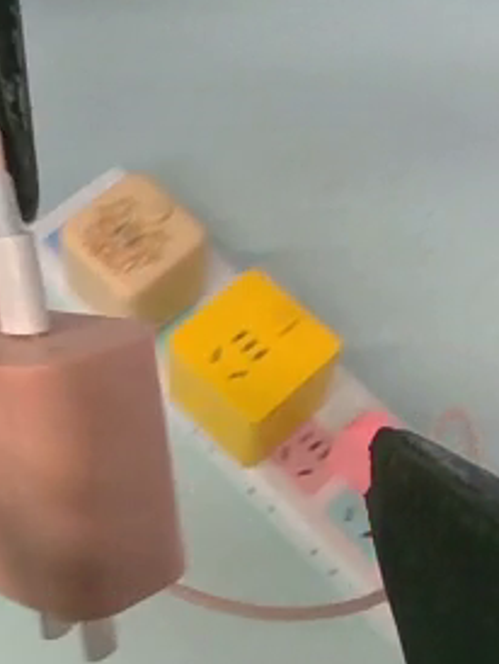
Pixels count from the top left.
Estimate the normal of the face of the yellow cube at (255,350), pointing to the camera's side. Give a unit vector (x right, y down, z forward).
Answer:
[0.09, -0.45, -0.89]
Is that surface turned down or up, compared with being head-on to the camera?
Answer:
up
